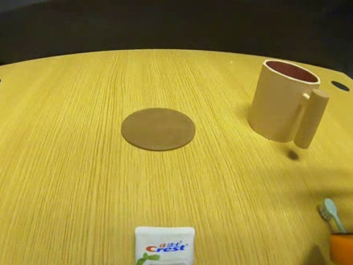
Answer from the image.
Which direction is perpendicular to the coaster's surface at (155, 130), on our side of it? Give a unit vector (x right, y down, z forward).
(0.07, -0.77, -0.63)
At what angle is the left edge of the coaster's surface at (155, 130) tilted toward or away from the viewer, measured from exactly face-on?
Toward the viewer by 1 degree.
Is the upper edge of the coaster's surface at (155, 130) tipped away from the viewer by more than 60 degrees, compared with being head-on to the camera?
No.
